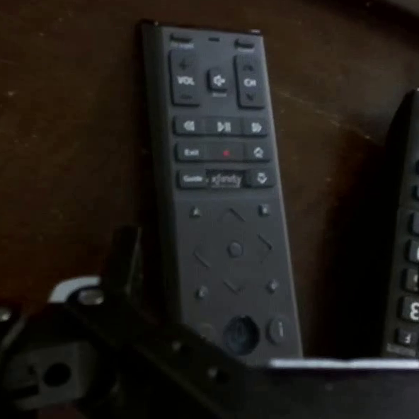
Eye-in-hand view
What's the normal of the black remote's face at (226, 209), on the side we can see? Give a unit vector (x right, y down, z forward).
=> [0.36, -0.15, -0.92]
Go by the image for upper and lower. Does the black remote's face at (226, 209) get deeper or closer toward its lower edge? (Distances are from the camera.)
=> Closer
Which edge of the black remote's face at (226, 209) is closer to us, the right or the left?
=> Left
